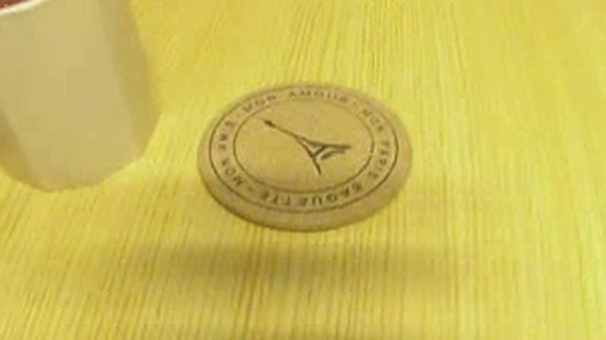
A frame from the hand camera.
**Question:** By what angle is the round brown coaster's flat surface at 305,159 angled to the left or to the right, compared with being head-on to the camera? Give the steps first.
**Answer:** Normal (right, down, forward): (-0.05, -0.70, -0.71)
Result: 4 degrees to the left

